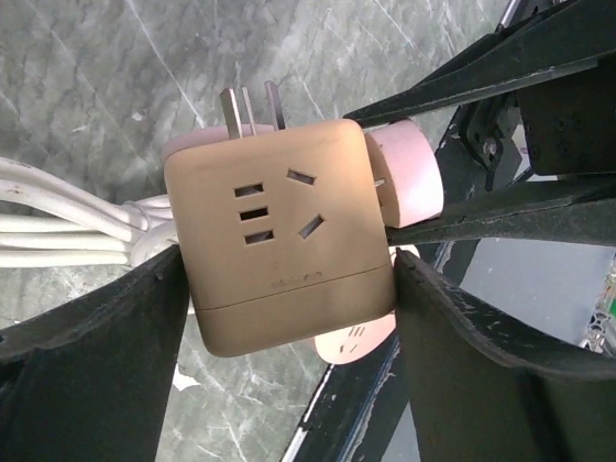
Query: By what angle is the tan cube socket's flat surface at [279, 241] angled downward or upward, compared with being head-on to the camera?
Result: 5 degrees down
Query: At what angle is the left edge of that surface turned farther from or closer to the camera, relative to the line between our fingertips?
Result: 9 degrees closer
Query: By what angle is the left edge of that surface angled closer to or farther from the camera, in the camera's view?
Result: 5 degrees closer
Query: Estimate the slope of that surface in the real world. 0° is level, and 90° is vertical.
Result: 32 degrees
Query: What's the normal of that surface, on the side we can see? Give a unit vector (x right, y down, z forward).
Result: (0.14, 0.06, -0.99)
